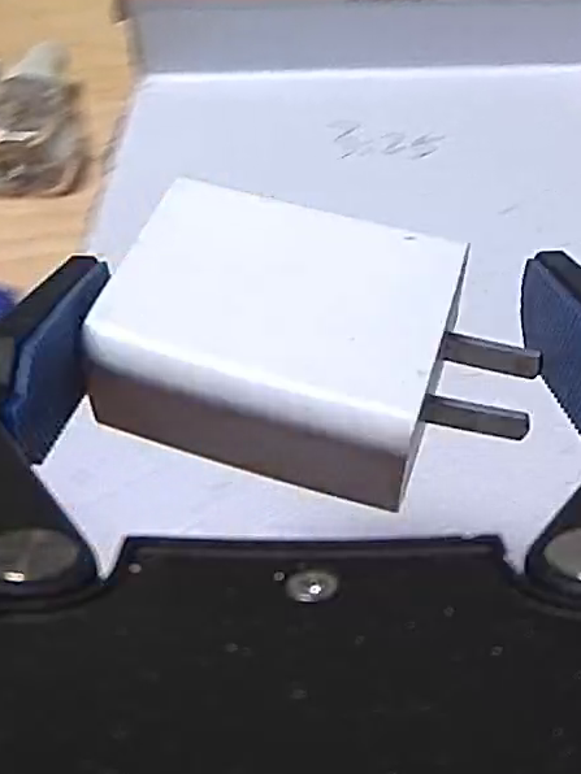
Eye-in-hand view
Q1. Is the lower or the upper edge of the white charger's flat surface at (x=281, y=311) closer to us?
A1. the lower edge

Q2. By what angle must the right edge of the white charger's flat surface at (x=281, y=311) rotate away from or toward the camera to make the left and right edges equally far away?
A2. turn it away from the camera by 1 deg

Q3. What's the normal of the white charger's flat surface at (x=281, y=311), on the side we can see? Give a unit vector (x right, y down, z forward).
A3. [0.00, -0.52, -0.86]

